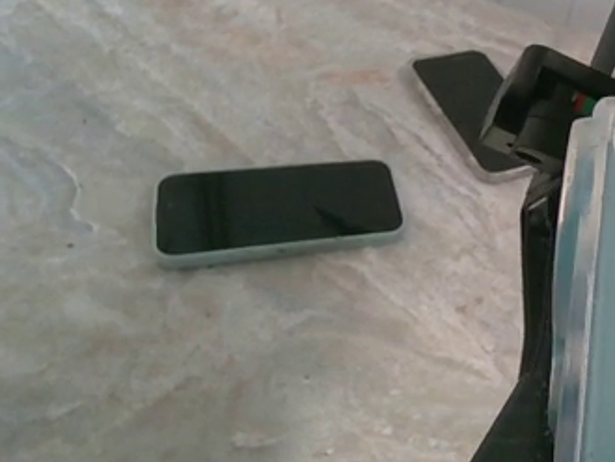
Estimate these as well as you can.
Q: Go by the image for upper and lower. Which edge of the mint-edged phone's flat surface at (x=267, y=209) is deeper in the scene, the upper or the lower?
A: Upper.
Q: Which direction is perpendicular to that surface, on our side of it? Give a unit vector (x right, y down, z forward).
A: (-0.02, -0.66, -0.75)
